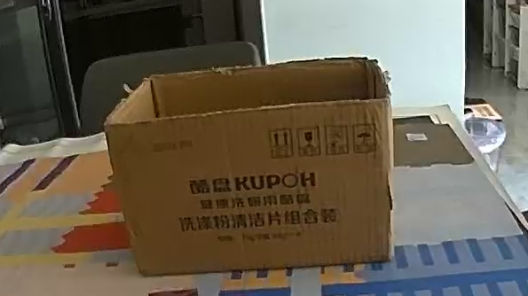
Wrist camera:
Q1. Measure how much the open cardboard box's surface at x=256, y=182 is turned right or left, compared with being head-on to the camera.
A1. Left by 7°

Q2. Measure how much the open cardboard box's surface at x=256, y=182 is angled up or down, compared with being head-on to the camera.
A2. Down by 27°

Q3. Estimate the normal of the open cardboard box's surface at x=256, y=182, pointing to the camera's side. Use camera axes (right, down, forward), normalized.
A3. [-0.09, 0.40, -0.91]

